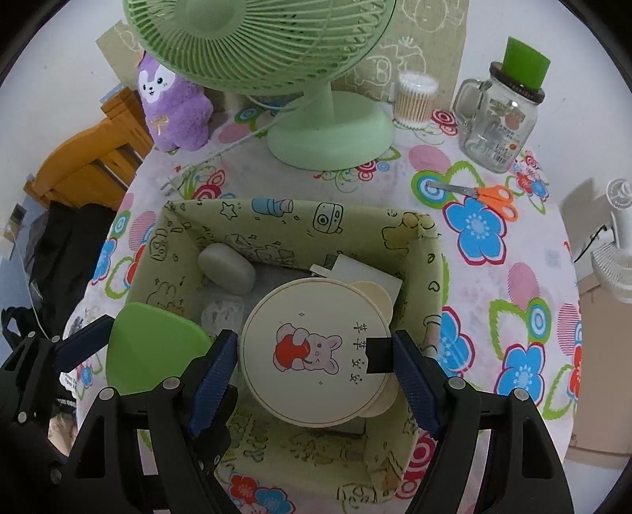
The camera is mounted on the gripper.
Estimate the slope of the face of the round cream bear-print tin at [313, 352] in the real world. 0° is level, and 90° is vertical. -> 8°
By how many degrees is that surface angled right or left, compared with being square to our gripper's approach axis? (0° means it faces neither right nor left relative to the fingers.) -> 1° left
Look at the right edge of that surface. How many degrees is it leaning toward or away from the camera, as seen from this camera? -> 1° toward
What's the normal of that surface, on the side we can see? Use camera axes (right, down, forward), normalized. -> [0.00, -0.34, -0.94]
